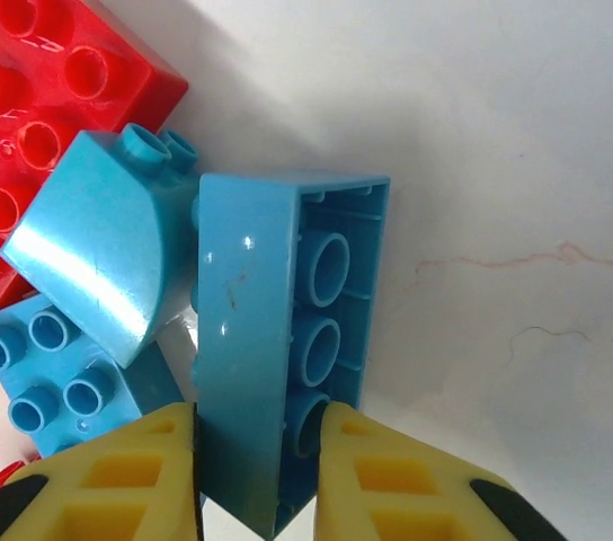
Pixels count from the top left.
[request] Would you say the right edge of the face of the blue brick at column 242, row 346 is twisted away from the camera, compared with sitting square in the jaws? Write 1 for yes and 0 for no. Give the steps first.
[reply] Normal (right, down, forward): [-0.34, 0.23, -0.91]
Line between the fingertips: [0.99, 0.01, 0.12]
Result: 0
